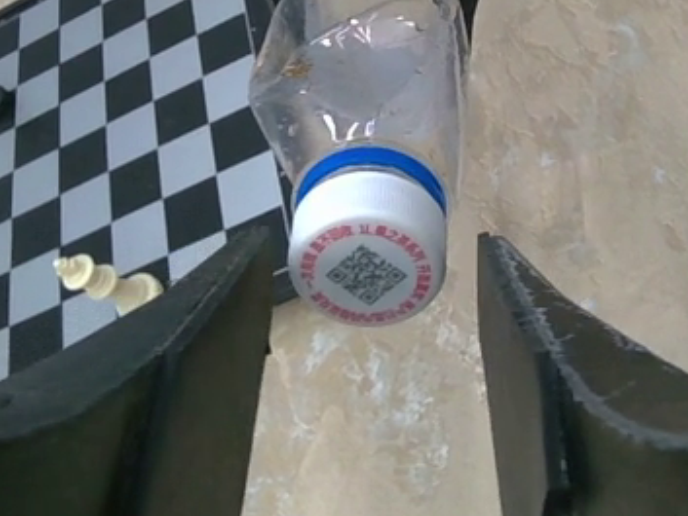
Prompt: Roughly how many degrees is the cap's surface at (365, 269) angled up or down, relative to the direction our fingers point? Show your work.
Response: Normal (right, down, forward): (-0.10, 0.65, -0.75)
Fingers: (0.05, -0.84, 0.53)
Result: Up by 17°.

